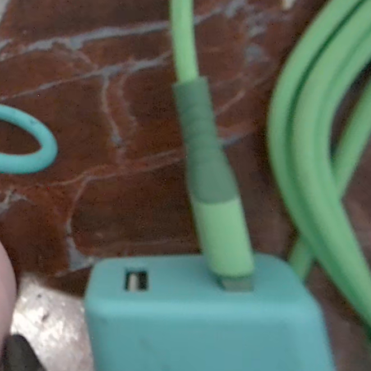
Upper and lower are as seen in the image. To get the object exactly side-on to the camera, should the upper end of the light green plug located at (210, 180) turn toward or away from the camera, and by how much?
Turn it 1 deg away from the camera
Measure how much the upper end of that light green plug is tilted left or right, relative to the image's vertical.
12 deg left
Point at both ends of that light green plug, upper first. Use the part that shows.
(189, 80) and (234, 289)
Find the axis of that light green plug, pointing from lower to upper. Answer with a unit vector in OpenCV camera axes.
x=-0.15, y=-0.99, z=-0.02
